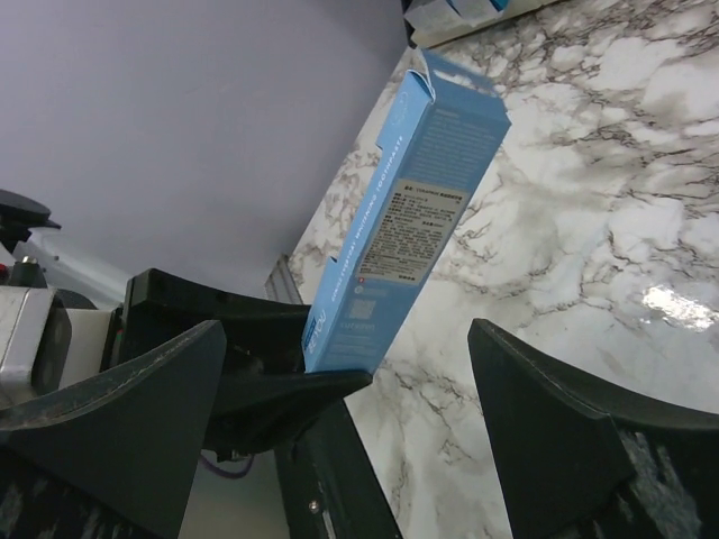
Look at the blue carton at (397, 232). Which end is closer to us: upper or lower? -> upper
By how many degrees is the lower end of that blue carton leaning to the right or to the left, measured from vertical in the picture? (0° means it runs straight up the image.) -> 27° left
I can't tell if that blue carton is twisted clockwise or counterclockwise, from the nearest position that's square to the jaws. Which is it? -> CW
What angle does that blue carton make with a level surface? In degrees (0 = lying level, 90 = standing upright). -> 15°
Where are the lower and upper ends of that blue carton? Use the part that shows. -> (323, 379) and (477, 73)
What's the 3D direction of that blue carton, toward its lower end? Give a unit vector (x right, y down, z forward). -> [-0.35, 0.75, 0.56]
